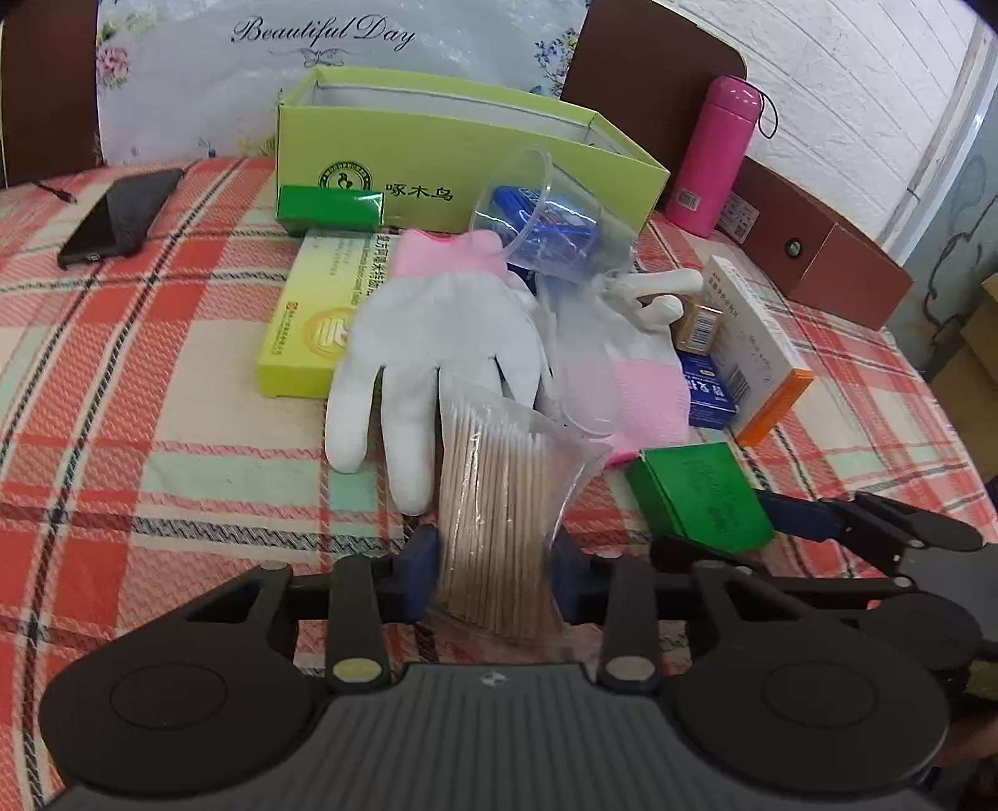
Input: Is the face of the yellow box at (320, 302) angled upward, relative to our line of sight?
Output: yes
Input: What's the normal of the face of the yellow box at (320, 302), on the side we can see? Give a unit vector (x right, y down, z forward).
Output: x=0.24, y=-0.64, z=-0.73
